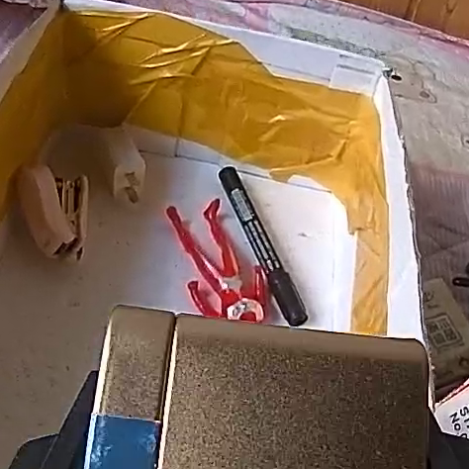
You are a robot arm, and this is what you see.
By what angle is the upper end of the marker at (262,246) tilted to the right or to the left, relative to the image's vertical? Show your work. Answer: Ends: upper (224,166); lower (301,326)
Result: left by 26°
